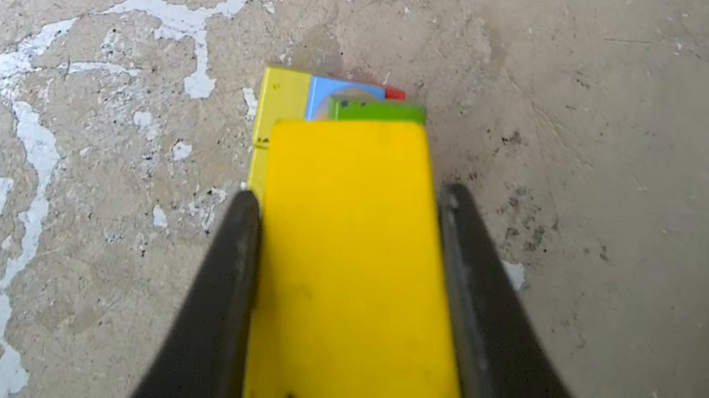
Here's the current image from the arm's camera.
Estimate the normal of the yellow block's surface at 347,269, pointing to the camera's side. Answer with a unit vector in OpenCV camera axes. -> x=-0.03, y=-0.30, z=-0.95
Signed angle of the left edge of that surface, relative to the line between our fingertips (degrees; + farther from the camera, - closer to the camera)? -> 3
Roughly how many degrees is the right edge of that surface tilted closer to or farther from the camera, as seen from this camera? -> 2° closer to the camera
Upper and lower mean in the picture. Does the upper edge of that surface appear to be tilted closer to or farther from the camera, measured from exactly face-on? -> Farther from the camera
